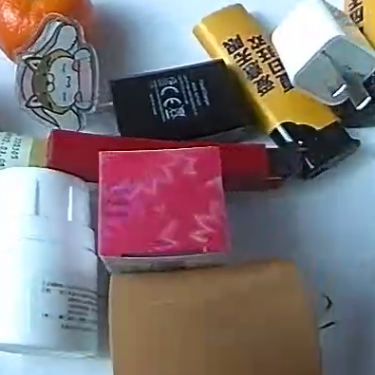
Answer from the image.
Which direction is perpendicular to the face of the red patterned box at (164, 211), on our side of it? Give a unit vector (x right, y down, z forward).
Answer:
x=0.00, y=-0.33, z=-0.94
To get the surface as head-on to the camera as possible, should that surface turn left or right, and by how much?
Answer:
Turn it 2° right.
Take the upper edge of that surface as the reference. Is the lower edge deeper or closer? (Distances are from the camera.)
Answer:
Closer.
